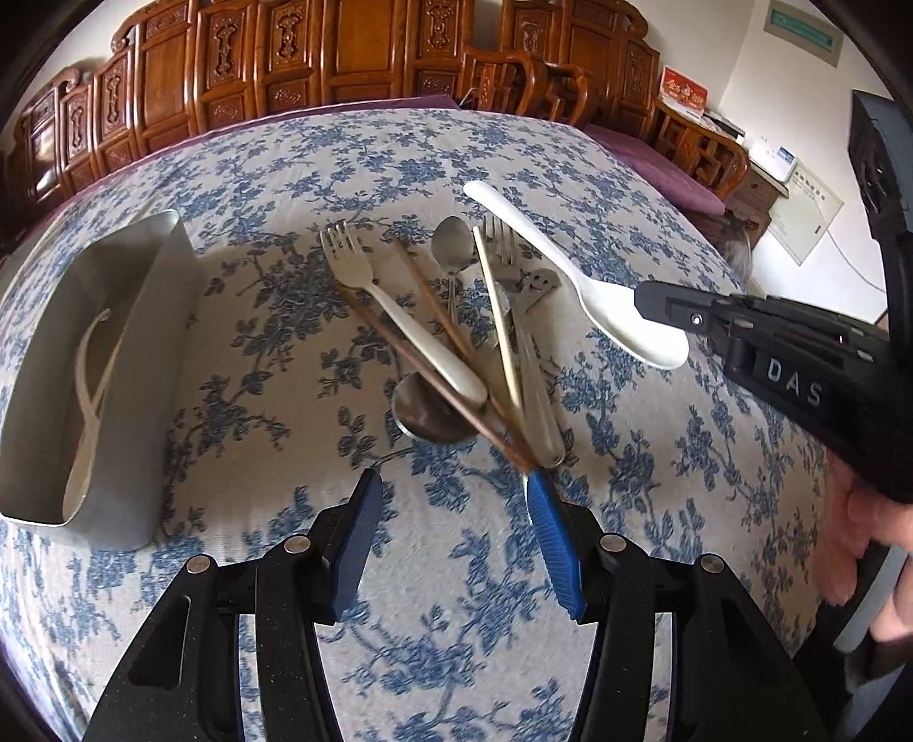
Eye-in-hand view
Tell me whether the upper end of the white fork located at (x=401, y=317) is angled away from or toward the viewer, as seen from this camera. away
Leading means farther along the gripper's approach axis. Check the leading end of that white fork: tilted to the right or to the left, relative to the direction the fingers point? left
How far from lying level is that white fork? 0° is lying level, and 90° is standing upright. 5°
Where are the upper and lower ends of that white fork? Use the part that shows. (x=318, y=233) and (x=484, y=402)
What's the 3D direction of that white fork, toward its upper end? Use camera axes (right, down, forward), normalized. (-0.63, -0.64, 0.45)
